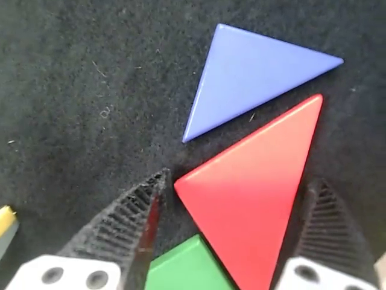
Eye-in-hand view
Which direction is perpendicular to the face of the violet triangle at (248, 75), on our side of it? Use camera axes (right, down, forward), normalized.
x=-0.17, y=0.13, z=-0.98

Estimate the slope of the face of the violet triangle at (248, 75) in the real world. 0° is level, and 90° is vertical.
1 degree.

